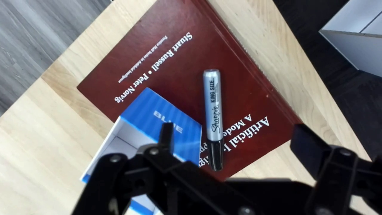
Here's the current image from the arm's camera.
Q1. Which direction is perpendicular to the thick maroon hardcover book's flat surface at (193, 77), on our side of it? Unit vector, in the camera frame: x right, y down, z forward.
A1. x=-0.10, y=0.36, z=-0.93

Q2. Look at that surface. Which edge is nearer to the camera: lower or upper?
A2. upper

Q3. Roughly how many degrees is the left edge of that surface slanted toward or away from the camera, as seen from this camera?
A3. away by 5 deg

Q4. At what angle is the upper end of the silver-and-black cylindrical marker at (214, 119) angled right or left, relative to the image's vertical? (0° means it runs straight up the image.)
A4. left by 3 deg

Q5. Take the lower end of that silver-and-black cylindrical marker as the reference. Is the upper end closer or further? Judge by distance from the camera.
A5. closer

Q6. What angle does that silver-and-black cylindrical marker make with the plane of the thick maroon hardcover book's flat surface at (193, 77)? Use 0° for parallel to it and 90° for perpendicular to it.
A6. 1 deg

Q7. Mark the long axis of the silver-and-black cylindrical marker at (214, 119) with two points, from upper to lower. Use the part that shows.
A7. (212, 69) and (216, 170)

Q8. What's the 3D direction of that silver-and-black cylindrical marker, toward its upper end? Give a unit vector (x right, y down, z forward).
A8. x=-0.08, y=-0.93, z=-0.37

